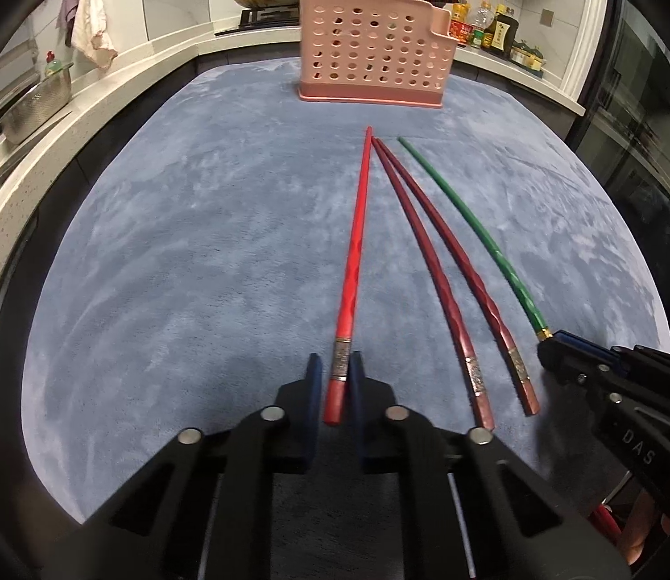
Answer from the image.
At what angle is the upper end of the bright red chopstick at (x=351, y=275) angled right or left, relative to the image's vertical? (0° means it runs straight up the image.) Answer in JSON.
{"direction": "right", "degrees": 7}
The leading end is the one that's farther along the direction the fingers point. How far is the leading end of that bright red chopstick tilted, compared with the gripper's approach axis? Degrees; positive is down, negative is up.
-45
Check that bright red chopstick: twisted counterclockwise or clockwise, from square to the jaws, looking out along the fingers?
Clockwise.
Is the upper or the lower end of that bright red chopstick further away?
The upper end.
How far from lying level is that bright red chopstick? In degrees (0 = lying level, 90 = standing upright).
0 deg.
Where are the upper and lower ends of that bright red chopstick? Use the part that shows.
(x=369, y=126) and (x=330, y=425)
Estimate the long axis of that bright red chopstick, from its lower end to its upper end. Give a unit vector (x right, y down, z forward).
x=0.14, y=-0.86, z=0.48
